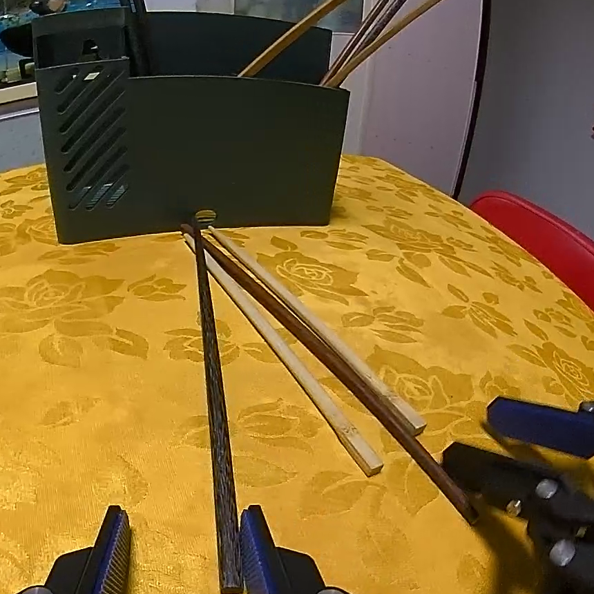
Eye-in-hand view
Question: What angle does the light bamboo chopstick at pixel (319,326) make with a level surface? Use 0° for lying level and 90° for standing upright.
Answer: 0 deg

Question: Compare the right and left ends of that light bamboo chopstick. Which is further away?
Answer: left

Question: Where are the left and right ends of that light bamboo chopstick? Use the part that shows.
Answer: (208,229) and (420,433)

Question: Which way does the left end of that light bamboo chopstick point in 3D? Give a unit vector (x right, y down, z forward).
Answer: [-0.56, -0.50, 0.66]

